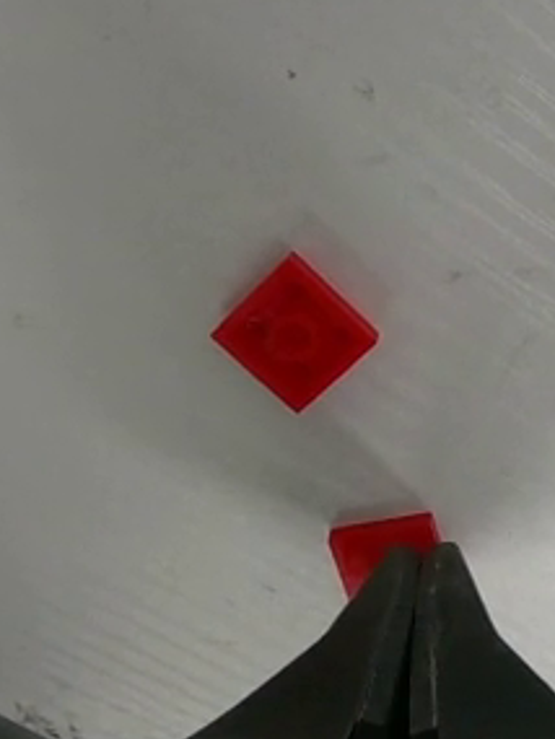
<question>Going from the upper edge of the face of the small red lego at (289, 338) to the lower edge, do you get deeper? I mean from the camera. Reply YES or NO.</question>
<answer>YES</answer>
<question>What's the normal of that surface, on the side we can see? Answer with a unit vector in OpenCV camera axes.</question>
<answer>(-0.18, 0.33, -0.93)</answer>
